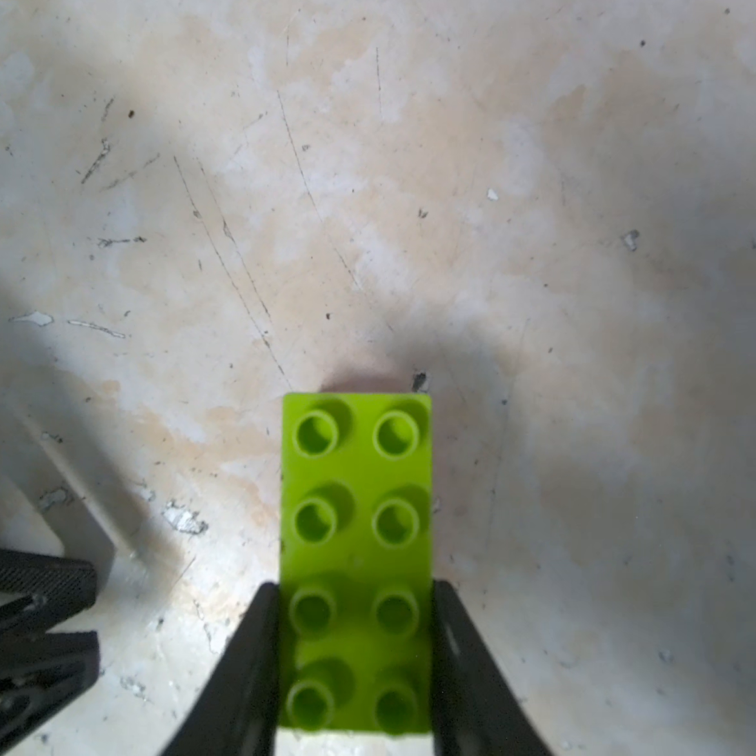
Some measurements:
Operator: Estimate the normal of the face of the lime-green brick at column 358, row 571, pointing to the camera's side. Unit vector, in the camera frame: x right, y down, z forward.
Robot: [0.09, -0.05, -0.99]
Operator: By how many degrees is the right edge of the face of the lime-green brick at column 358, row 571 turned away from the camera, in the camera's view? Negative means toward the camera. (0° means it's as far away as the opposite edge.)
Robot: 3
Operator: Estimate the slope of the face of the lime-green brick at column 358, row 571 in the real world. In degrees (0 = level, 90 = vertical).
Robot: 4°
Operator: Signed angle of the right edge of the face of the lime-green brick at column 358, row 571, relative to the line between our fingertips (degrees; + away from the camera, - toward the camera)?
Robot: 1
